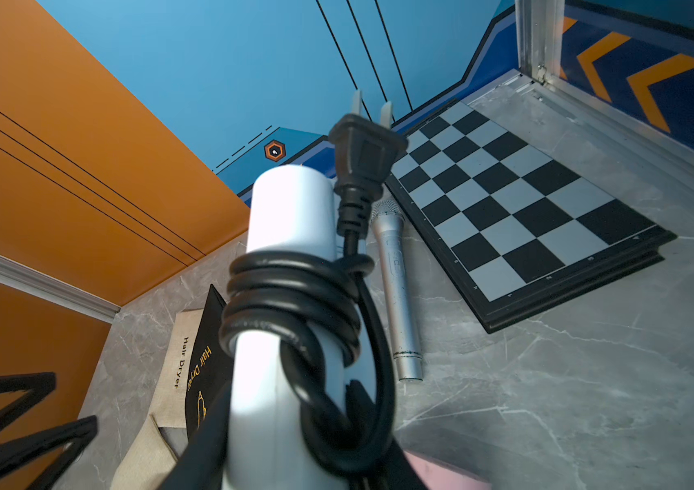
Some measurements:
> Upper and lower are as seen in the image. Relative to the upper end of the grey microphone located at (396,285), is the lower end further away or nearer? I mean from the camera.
Nearer.
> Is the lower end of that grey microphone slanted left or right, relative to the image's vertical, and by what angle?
Right by 7°.
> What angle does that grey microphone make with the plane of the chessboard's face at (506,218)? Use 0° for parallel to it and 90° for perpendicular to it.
4°.
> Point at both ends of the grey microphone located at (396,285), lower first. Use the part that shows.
(407,380) and (386,199)
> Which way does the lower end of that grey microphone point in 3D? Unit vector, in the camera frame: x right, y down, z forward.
(0.02, 0.86, -0.51)
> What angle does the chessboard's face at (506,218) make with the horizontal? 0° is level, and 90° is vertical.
0°.
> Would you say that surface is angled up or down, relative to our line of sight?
Up.
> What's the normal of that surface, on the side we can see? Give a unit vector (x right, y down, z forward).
(-0.43, -0.51, -0.75)
